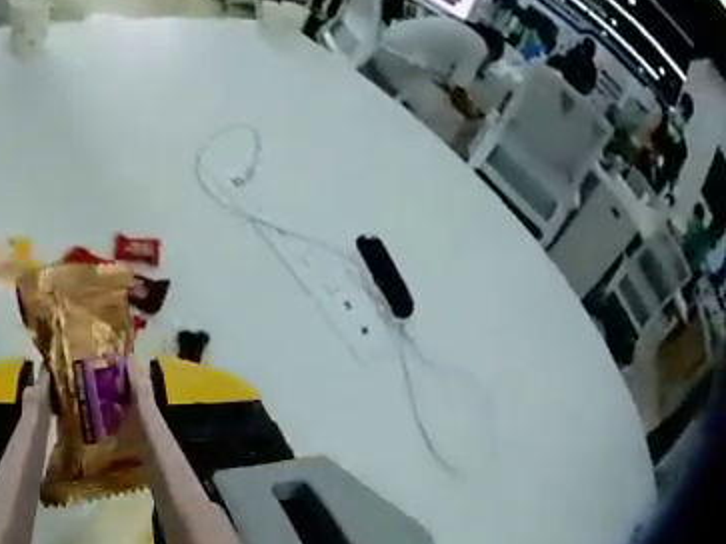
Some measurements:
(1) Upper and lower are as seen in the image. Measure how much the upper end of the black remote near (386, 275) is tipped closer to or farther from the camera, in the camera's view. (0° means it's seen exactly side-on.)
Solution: farther by 19 deg
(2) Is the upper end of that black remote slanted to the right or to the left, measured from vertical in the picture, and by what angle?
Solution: left by 28 deg
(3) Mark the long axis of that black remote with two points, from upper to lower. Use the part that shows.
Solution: (363, 234) and (408, 317)
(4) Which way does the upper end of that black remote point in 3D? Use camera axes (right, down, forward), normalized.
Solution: x=-0.47, y=-0.81, z=0.36
